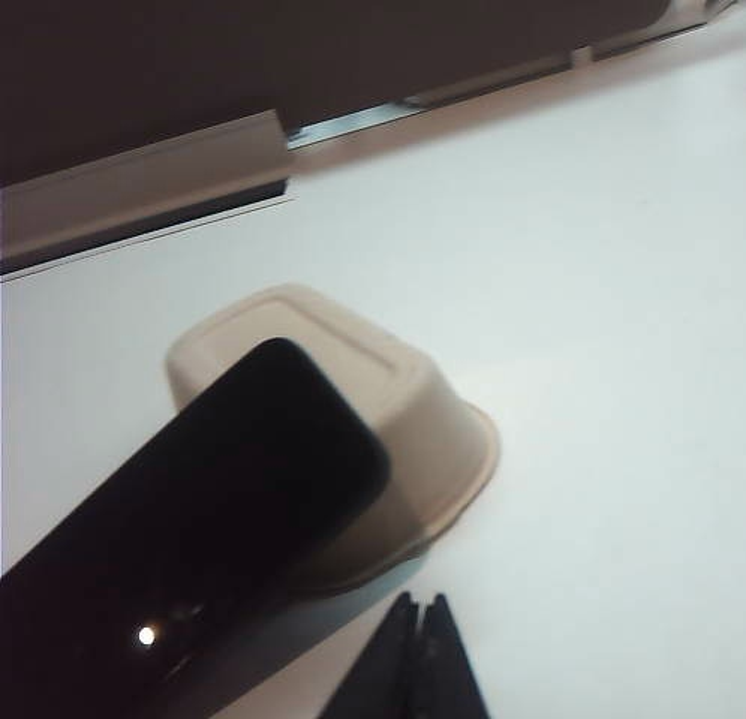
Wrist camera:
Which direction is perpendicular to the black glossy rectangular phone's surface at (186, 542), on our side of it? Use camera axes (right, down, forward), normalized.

(-0.40, -0.40, -0.82)

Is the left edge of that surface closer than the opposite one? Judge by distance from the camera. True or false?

false

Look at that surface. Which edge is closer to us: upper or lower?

lower

